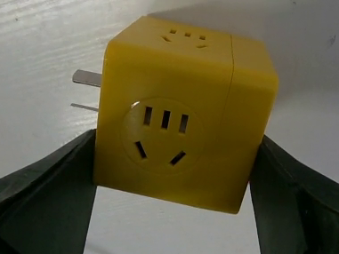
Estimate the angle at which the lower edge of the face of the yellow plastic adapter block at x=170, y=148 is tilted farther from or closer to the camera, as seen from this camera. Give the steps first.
Normal (right, down, forward): [-0.11, 0.41, -0.90]
Result: farther by 28°
